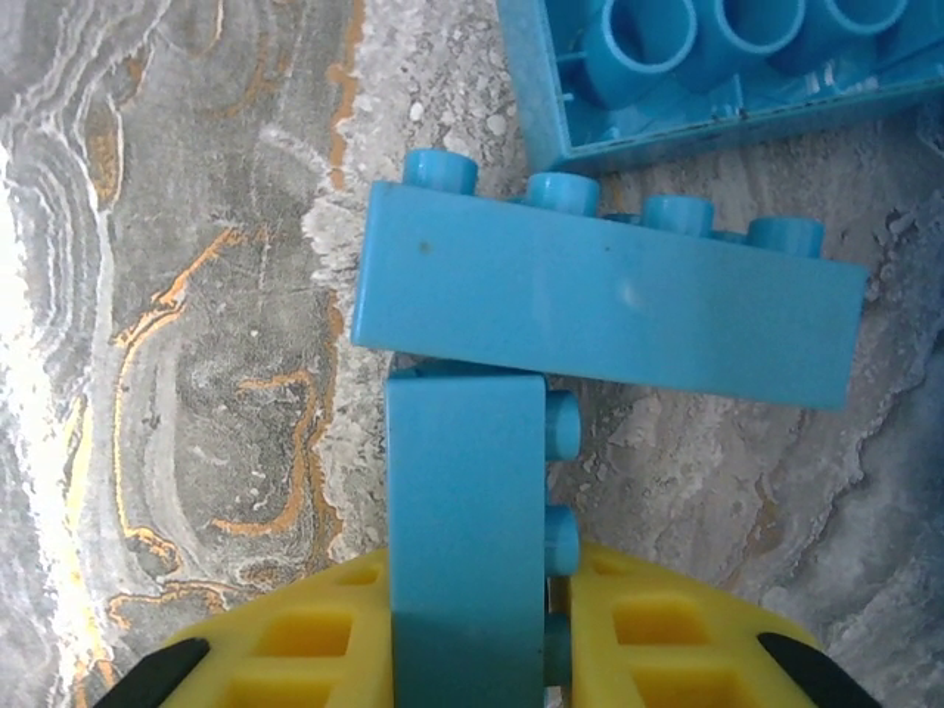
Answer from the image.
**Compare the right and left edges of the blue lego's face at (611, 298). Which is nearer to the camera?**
left

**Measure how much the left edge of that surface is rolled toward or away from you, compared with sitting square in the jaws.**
toward by 7°

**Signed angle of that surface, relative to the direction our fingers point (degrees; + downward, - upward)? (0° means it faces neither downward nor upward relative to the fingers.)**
-20

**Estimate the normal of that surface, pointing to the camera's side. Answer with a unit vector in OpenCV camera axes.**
x=0.12, y=0.08, z=-0.99

